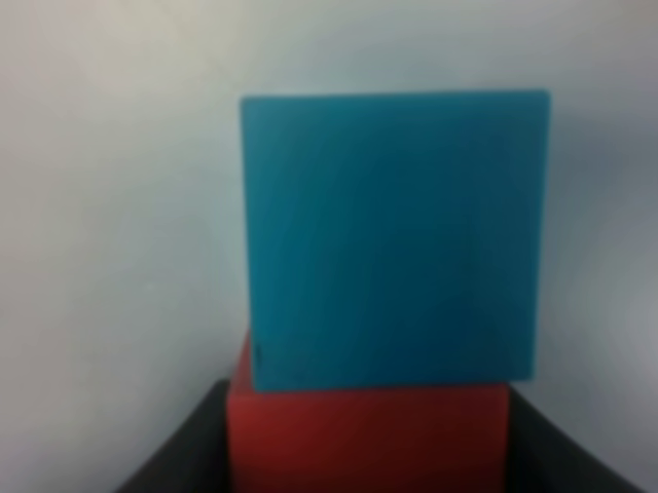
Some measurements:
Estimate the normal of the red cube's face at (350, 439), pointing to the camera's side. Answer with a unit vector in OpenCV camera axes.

[0.03, 0.22, -0.97]

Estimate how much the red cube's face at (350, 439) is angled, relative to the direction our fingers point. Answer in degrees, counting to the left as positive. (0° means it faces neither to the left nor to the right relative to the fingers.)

-1

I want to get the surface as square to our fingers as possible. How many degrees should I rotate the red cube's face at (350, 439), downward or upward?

Turn it downward by 9 degrees

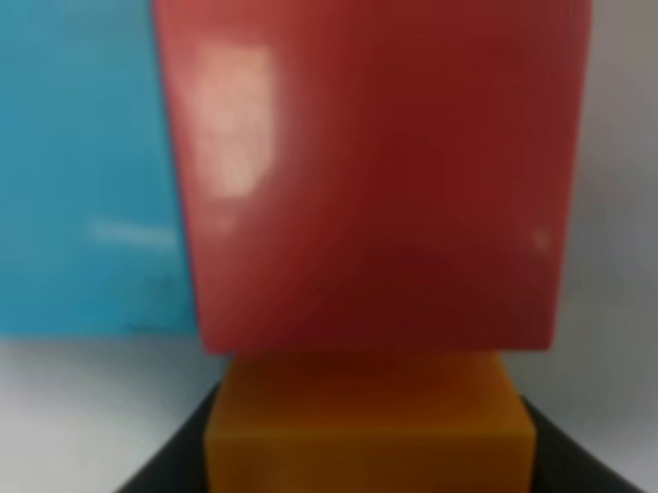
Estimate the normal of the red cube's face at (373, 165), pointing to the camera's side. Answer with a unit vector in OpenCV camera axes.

[-0.04, 0.30, -0.95]

